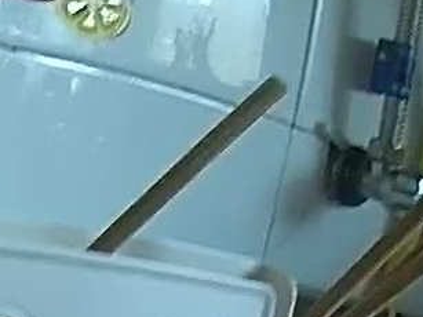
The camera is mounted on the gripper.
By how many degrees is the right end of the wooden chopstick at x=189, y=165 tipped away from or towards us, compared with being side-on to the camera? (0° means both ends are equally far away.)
Towards us by 3°
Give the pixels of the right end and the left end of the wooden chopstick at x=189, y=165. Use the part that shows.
x=282, y=80 and x=96, y=255
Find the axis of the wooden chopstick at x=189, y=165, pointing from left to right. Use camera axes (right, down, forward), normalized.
[0.71, -0.71, -0.03]
